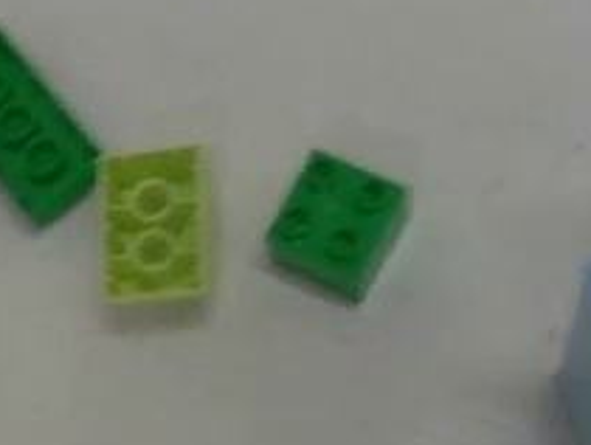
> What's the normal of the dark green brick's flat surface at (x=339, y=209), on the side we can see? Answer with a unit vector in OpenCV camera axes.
(-0.15, -0.40, -0.91)
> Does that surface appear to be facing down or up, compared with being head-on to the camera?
Up
